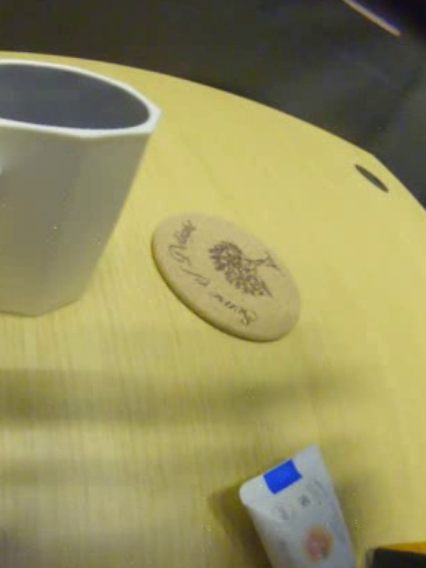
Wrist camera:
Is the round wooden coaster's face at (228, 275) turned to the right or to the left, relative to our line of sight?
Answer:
To the right.
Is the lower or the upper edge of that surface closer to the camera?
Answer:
The lower edge.
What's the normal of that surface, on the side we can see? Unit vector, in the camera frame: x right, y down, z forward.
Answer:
x=0.45, y=-0.62, z=-0.64
